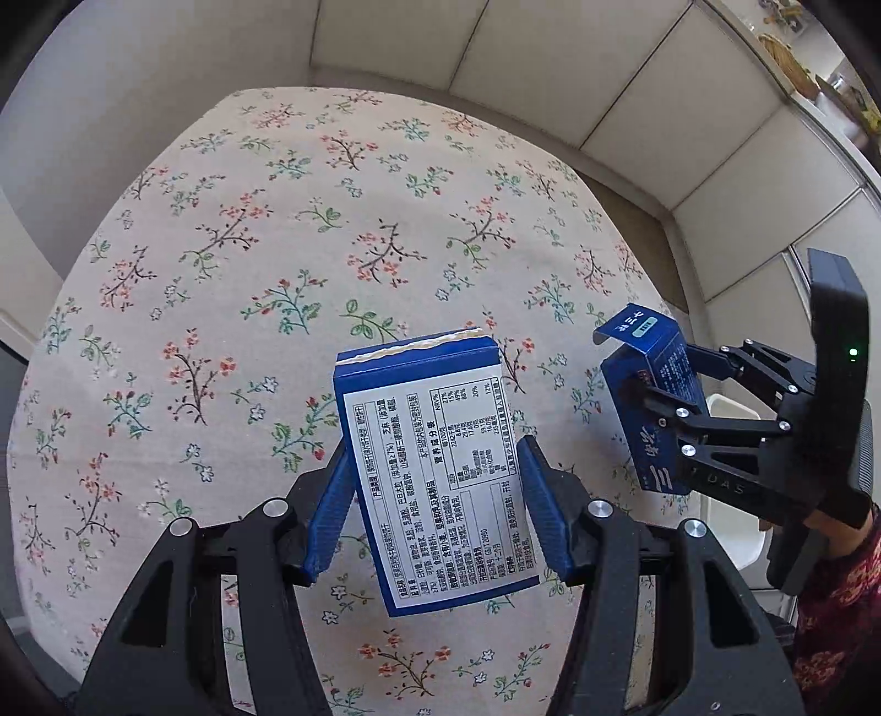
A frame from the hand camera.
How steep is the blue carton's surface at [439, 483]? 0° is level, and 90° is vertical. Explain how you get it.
Normal (right, down, forward): (0.12, -0.17, -0.98)
Up: (0.30, -0.34, -0.89)
Result: 15°
